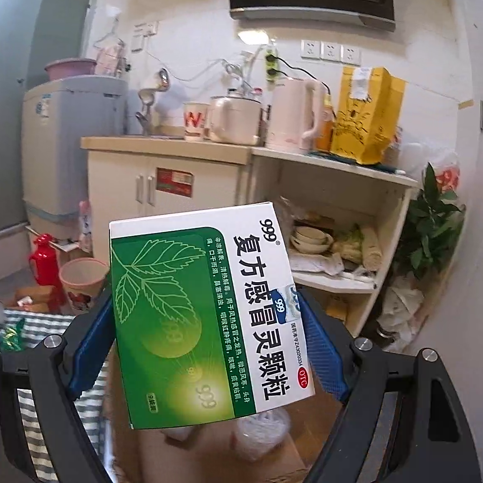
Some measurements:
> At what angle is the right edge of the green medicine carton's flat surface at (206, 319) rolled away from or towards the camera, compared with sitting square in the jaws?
away by 5°
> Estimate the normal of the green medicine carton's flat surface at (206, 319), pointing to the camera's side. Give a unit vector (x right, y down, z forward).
[0.20, -0.39, -0.90]
